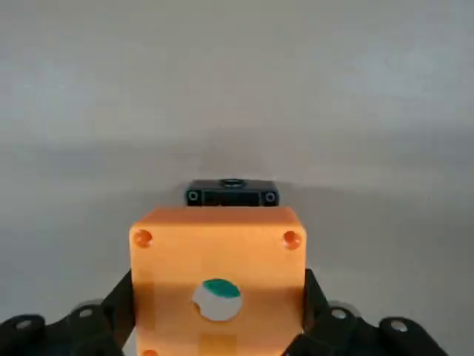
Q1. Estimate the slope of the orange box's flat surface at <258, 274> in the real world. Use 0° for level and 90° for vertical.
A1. 6°

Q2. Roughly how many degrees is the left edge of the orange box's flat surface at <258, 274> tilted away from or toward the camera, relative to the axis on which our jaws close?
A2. 0°

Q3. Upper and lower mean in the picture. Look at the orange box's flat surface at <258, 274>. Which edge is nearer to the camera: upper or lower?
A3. the upper edge

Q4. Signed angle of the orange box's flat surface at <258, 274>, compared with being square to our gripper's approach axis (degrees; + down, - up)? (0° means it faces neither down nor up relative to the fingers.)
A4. -1

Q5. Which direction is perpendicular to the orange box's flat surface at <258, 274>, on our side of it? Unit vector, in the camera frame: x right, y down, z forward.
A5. [-0.02, 0.09, -1.00]

